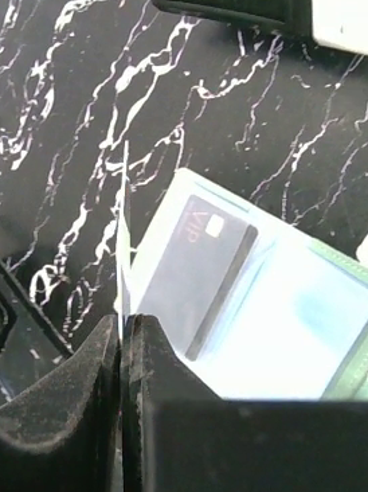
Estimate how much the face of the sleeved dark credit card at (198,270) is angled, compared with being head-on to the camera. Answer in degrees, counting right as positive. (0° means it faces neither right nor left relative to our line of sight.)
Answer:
-36
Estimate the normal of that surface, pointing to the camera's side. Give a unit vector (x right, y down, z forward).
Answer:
x=-0.61, y=-0.06, z=-0.79
